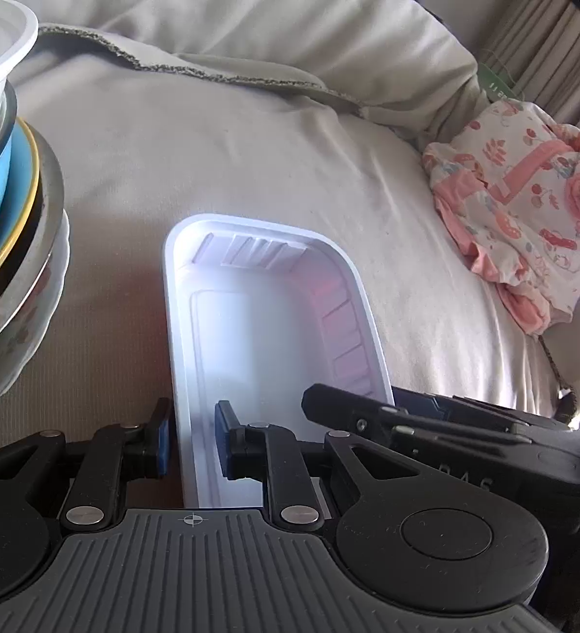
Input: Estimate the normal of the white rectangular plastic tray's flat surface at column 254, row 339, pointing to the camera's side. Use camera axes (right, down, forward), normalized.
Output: [0.46, -0.40, -0.79]
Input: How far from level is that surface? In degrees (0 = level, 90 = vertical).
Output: 7 deg
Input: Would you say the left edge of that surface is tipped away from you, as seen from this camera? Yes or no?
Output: no
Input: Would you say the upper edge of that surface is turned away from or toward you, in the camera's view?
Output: away
